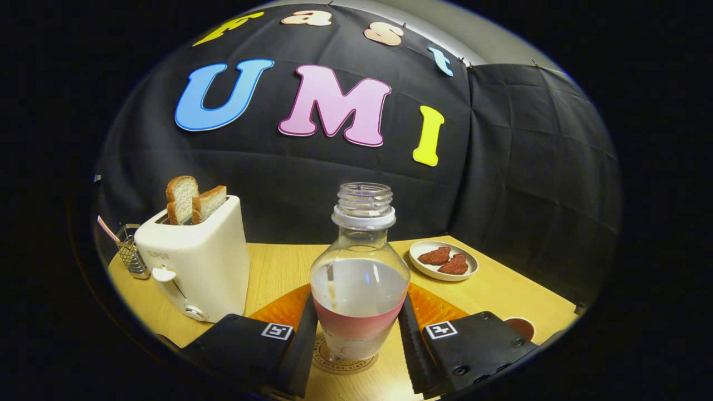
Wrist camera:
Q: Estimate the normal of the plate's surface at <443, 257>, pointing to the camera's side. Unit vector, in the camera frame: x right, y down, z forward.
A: (0.13, -0.96, -0.26)
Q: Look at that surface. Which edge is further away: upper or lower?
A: The upper edge.
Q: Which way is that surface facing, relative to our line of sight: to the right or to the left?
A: To the right.
